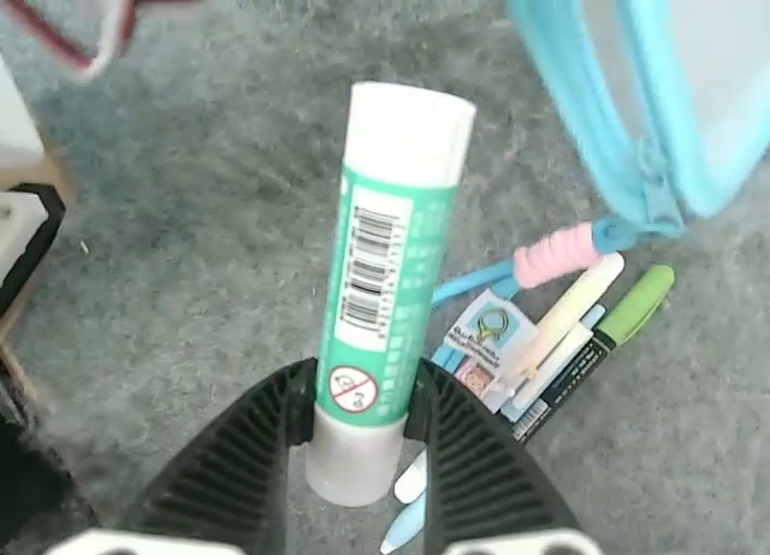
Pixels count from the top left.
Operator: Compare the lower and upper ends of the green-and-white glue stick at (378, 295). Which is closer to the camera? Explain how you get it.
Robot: Ends: upper (414, 87); lower (342, 505)
Axis, lower to upper (right, down, forward): [0.16, -0.90, -0.42]
Result: The upper end
